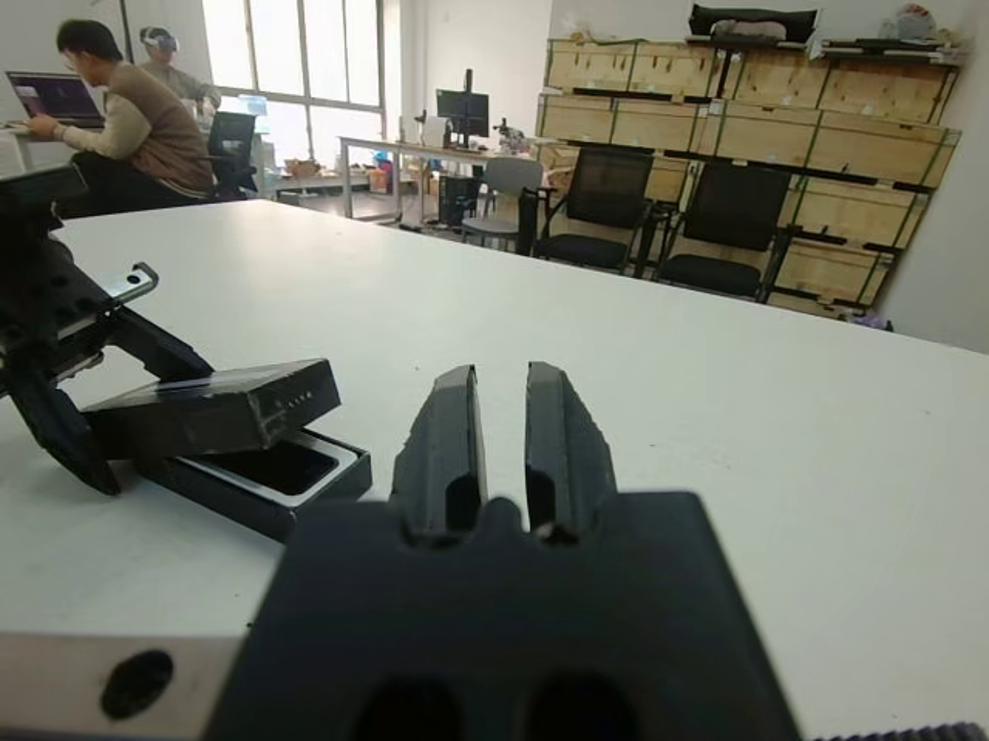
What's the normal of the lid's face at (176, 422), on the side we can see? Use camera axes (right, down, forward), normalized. (-0.30, 0.24, -0.92)
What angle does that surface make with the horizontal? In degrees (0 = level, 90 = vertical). 79°
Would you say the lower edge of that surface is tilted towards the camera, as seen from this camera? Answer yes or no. no
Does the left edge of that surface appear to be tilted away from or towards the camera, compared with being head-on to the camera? away
